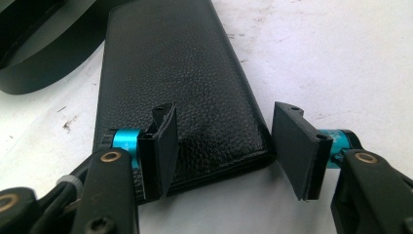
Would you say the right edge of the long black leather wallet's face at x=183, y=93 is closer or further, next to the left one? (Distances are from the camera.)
closer
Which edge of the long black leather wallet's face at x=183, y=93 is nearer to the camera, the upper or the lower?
the lower edge
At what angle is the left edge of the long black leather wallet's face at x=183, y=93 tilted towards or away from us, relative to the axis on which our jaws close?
away from us by 16 degrees
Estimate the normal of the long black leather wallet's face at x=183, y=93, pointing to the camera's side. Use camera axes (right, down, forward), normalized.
x=-0.27, y=-0.49, z=-0.83
